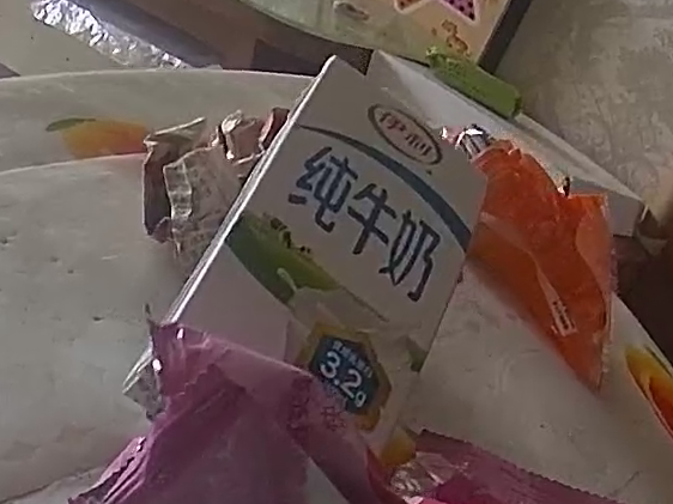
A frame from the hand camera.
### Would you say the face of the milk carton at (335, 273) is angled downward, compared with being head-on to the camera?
No

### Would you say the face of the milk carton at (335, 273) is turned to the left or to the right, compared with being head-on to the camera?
Right

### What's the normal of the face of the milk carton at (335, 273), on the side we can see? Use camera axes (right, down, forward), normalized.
x=0.48, y=-0.41, z=-0.78

